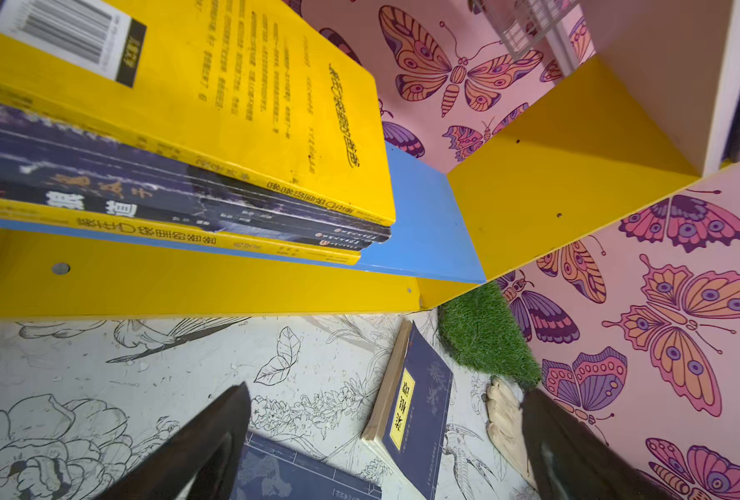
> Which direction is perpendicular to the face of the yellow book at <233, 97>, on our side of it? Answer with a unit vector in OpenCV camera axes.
[0.67, -0.32, -0.67]
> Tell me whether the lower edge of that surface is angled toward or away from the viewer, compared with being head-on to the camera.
toward the viewer
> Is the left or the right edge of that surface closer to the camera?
the left edge
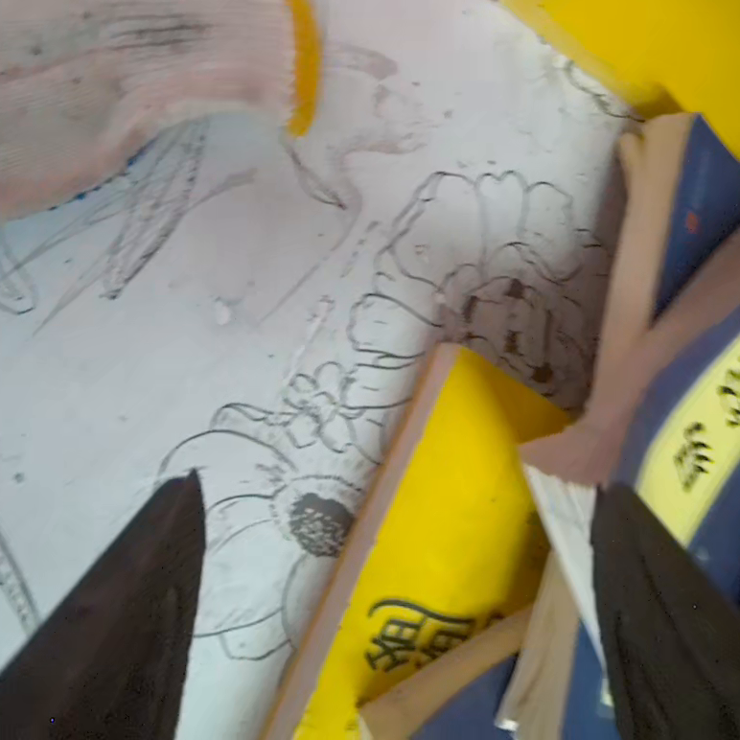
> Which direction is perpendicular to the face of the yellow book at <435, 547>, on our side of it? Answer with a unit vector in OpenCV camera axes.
[0.36, 0.14, -0.92]
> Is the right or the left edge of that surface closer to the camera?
the left edge
